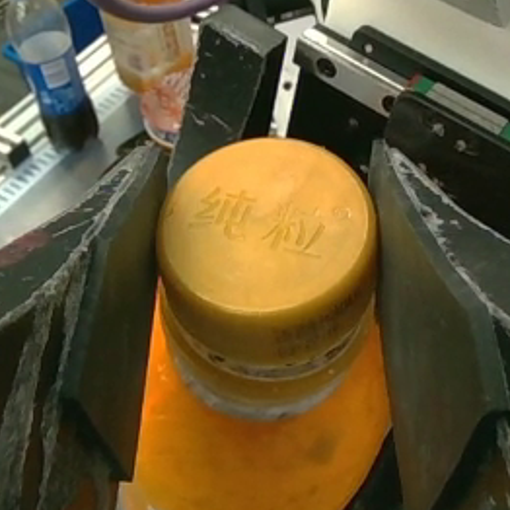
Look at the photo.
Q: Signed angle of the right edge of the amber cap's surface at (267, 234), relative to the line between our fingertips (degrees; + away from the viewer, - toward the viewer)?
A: -2
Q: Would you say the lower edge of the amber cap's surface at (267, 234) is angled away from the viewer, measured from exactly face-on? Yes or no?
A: No.
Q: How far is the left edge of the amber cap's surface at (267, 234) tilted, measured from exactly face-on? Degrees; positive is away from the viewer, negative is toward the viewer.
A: 3
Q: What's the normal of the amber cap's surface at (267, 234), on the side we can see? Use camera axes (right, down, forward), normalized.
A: x=-0.05, y=-0.57, z=-0.82
